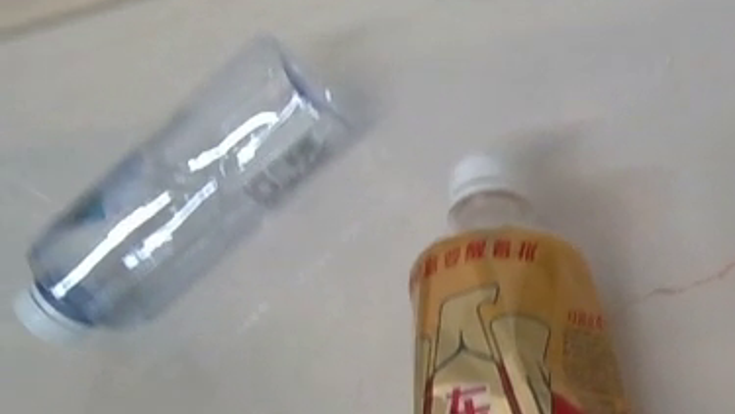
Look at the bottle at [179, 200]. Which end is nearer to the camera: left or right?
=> right
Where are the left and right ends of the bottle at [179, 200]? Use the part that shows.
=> [37, 336] and [311, 75]
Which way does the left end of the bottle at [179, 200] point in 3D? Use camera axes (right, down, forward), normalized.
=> [-0.72, 0.67, 0.19]
